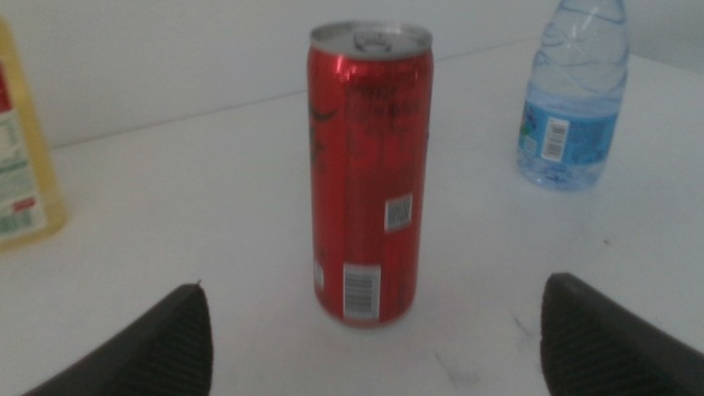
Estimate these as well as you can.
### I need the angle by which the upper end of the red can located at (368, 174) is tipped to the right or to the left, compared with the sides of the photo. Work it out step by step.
Ends: upper (369, 22); lower (366, 325)
Result: 0°

